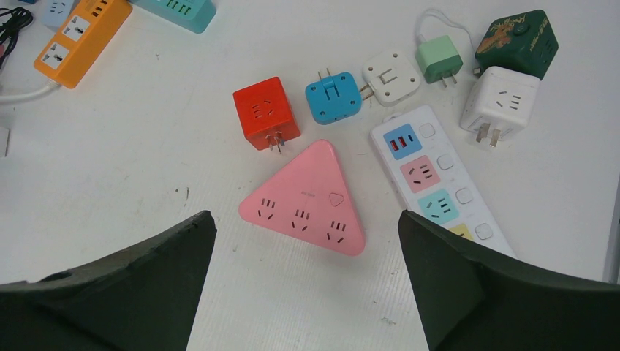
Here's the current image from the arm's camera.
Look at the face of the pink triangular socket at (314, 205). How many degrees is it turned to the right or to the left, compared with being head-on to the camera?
To the left by 10 degrees.
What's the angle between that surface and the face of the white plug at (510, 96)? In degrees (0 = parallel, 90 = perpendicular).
10 degrees.
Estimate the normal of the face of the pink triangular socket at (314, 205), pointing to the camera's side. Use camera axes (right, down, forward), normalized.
x=-0.18, y=-0.01, z=-0.98
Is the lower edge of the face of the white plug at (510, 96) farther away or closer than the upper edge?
Closer.
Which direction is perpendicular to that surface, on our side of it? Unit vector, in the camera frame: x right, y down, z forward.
x=-0.17, y=-0.19, z=-0.97
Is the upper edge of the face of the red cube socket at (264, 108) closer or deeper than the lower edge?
Deeper.
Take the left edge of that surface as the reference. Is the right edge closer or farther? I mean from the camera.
Closer.
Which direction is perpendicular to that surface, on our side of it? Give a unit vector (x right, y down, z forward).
x=-0.10, y=-0.20, z=-0.97
